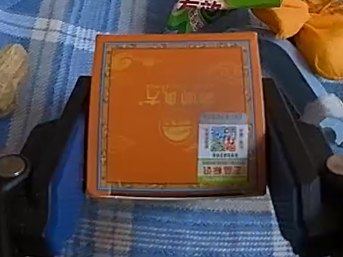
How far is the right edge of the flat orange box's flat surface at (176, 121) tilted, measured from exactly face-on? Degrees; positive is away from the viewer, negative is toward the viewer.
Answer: -2
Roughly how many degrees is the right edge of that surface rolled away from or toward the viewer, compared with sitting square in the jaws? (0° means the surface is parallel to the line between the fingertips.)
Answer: 2 degrees toward the viewer.
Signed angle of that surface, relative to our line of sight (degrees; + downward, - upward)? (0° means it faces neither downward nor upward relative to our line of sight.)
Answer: -9
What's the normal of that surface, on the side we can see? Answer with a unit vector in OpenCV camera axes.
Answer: (-0.04, -0.14, -0.99)
